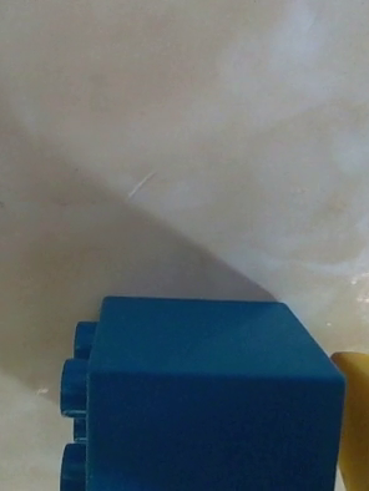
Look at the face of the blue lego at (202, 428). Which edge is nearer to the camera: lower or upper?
upper
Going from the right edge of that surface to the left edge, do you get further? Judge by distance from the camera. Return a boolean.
false
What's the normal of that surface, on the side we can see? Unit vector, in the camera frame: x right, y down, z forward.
[0.10, 0.21, -0.97]
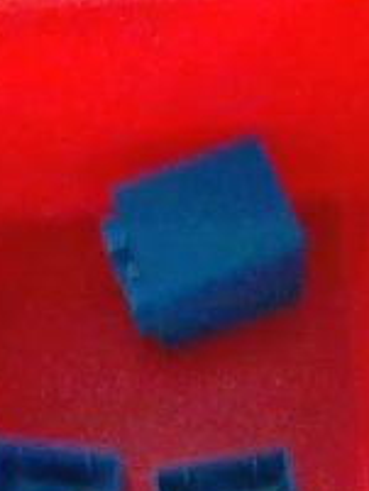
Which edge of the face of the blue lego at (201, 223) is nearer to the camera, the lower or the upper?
lower
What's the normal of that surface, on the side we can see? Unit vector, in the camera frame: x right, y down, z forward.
[-0.09, -0.41, -0.91]
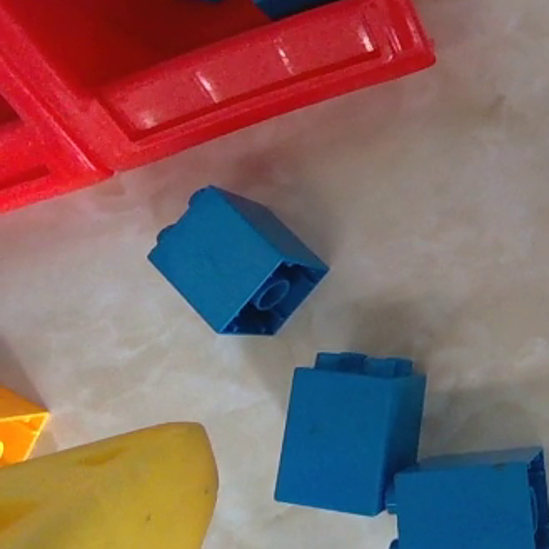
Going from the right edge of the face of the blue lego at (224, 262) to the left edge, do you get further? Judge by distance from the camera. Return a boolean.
true
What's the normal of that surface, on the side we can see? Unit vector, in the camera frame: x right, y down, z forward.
[-0.50, -0.13, -0.86]
